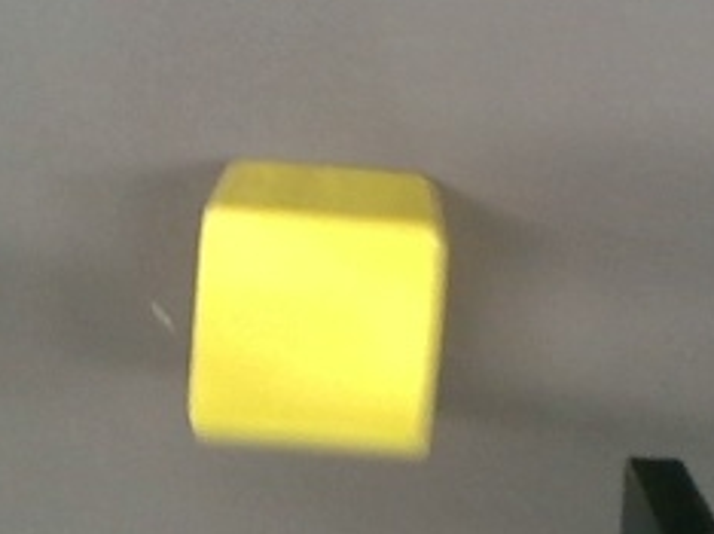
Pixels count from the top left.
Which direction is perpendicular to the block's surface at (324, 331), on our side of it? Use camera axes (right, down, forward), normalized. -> (-0.03, 0.27, -0.96)
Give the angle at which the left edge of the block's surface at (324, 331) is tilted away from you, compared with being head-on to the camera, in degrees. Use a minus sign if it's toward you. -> 3
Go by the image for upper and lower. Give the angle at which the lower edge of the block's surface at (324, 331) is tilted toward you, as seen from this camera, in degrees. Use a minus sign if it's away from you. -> -19
